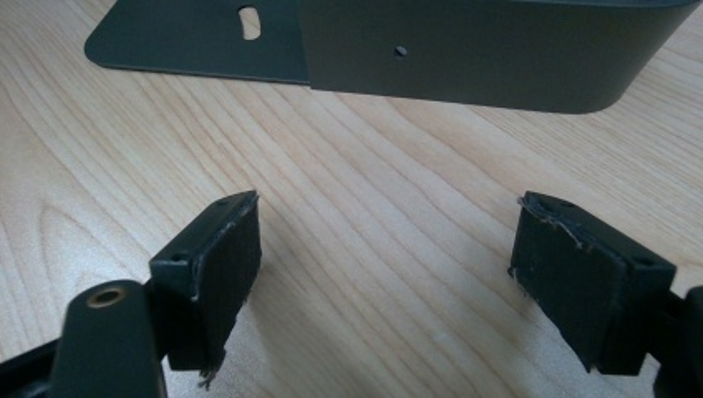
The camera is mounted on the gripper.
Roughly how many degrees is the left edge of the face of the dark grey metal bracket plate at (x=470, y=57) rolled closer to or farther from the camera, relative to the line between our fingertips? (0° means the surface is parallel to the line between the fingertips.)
8 deg farther from the camera

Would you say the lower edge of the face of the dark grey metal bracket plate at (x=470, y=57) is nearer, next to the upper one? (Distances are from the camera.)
no

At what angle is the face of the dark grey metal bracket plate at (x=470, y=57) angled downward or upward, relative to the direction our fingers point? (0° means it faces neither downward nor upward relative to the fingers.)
42 deg downward

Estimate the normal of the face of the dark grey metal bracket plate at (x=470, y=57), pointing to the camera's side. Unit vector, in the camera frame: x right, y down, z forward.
x=-0.14, y=0.86, z=-0.50

